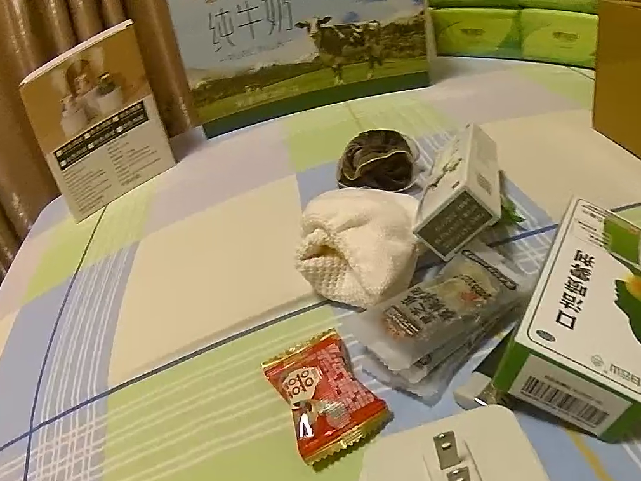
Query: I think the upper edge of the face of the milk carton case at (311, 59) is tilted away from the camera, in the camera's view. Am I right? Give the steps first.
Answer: Normal (right, down, forward): x=0.01, y=0.53, z=-0.85
Result: Nope
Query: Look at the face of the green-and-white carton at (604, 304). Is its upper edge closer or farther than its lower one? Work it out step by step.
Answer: Normal (right, down, forward): x=0.00, y=-0.75, z=-0.66
Result: Farther
